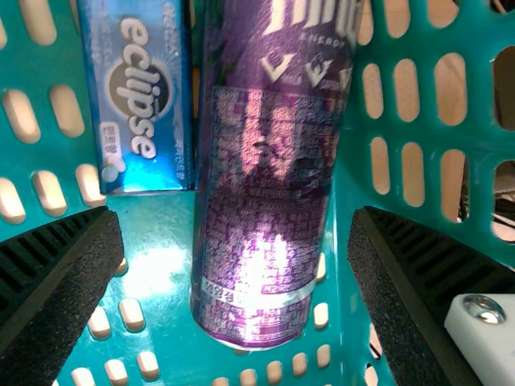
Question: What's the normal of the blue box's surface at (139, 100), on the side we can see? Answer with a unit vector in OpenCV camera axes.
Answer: [0.25, 0.27, -0.93]

